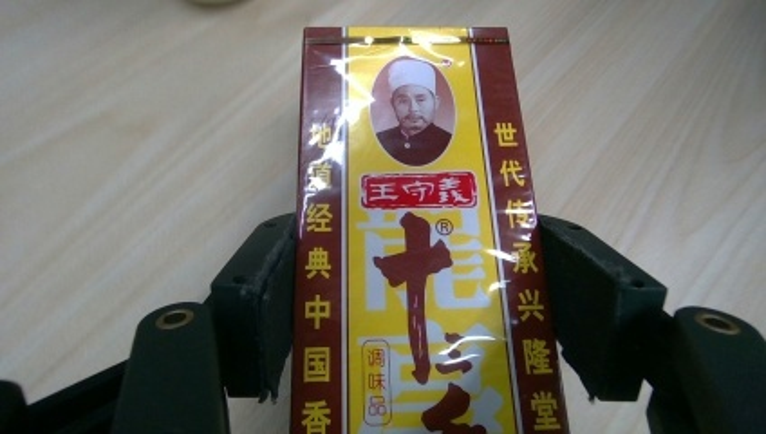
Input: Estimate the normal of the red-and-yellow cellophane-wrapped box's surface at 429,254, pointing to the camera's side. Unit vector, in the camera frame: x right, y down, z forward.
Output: x=0.04, y=-0.31, z=-0.95
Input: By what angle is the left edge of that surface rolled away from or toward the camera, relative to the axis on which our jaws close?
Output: 2 degrees toward the camera.
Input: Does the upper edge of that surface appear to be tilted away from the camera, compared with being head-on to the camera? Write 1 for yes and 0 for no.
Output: 1
